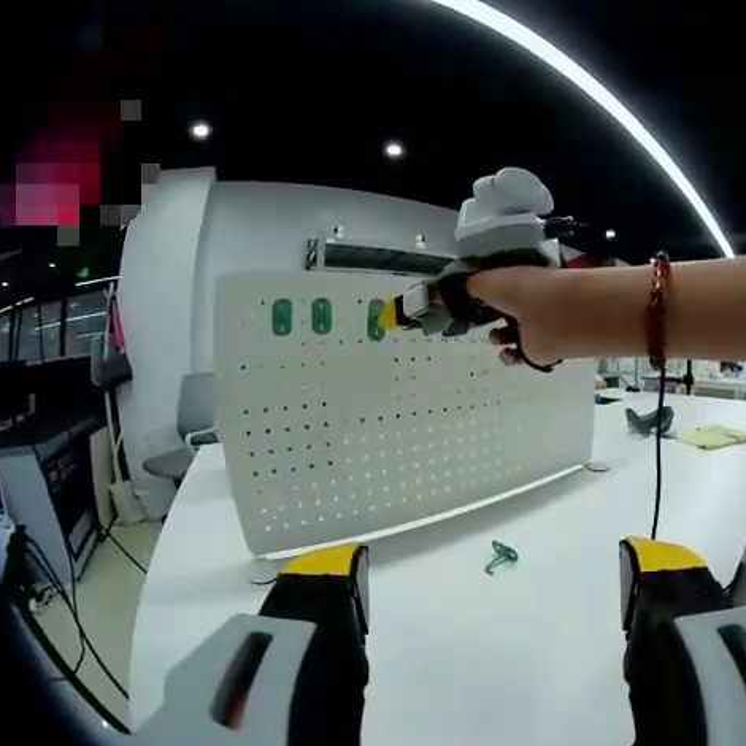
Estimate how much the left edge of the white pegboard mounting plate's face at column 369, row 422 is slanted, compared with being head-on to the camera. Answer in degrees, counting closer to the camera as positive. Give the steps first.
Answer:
Normal (right, down, forward): x=0.33, y=0.05, z=-0.94
Result: 19
